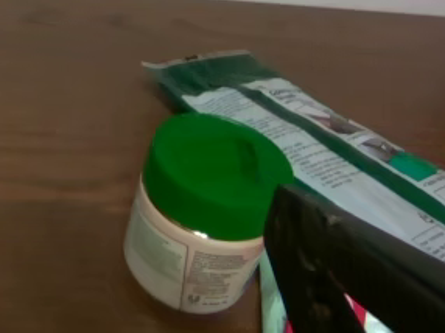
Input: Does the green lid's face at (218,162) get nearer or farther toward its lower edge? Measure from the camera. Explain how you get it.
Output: Normal (right, down, forward): (0.30, -0.73, -0.62)
Result: nearer
